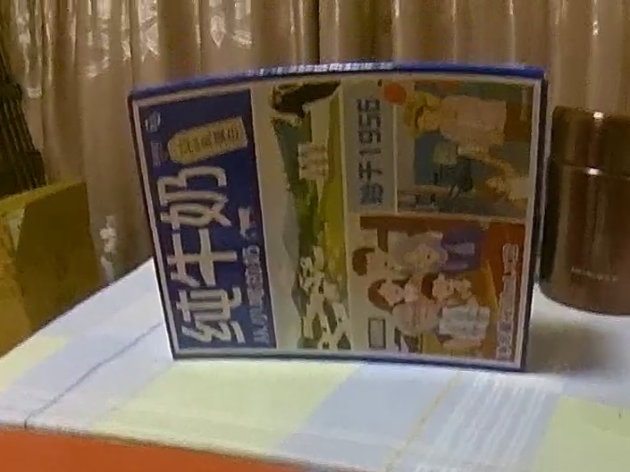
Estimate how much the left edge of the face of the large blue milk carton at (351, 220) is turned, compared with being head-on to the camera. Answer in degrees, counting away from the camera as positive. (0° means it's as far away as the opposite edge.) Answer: 13
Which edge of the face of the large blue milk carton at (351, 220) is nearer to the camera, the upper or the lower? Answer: The upper edge.
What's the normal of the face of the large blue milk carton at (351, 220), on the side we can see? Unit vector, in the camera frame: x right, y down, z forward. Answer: x=-0.26, y=0.27, z=-0.93
